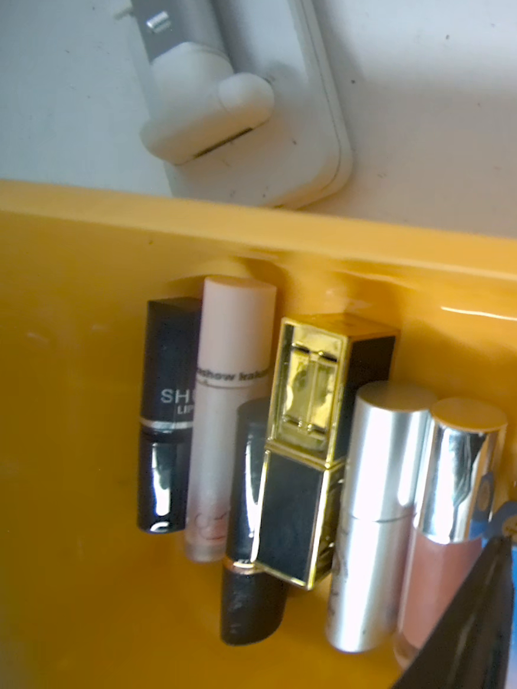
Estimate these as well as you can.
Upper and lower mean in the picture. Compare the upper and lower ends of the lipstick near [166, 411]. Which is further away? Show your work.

Ends: upper [172, 296]; lower [160, 534]
Axis, lower to upper (right, down, forward): x=0.06, y=-0.96, z=-0.27
Result: the lower end

